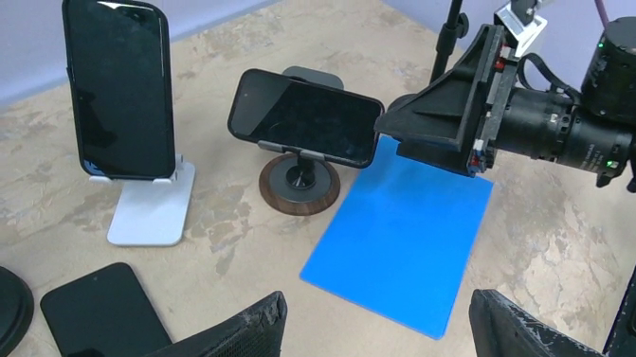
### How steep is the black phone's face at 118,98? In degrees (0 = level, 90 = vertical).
50 deg.

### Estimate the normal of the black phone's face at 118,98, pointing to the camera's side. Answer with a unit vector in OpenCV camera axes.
[0.06, 0.16, -0.99]

